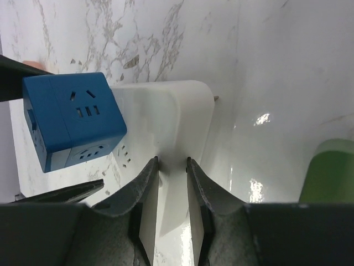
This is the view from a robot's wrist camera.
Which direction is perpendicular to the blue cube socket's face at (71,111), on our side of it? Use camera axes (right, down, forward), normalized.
[0.51, -0.40, -0.76]
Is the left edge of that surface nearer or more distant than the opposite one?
nearer
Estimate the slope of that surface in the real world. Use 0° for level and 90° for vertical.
79°
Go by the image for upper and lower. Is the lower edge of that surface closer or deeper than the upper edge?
closer
